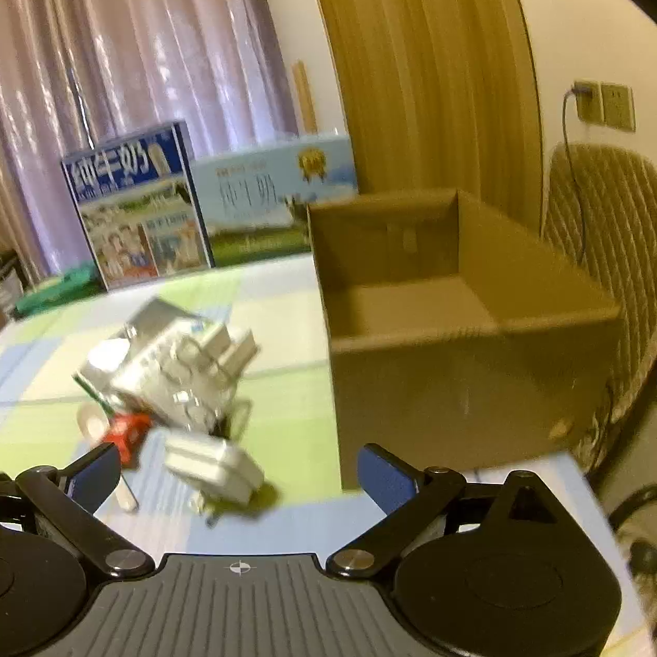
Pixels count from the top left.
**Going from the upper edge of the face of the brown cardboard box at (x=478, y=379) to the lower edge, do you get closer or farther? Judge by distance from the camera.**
farther

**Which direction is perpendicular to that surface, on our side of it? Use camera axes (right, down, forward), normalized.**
x=0.07, y=0.52, z=-0.85

